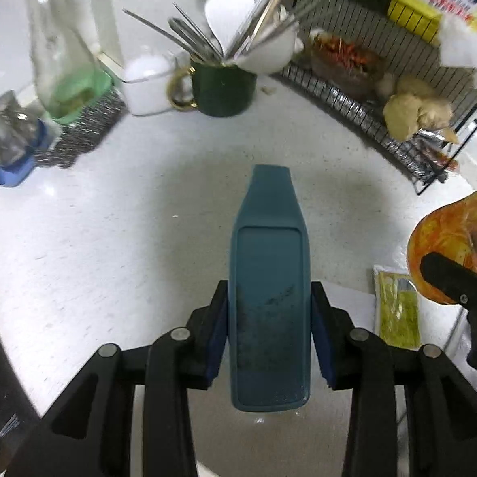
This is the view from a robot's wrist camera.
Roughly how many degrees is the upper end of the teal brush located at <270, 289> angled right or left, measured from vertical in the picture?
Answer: left by 1 degree
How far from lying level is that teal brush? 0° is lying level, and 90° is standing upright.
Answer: 9 degrees
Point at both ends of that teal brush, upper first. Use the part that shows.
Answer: <266, 164> and <273, 412>
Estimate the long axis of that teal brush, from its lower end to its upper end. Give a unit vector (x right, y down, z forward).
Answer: (0.00, -0.98, 0.21)
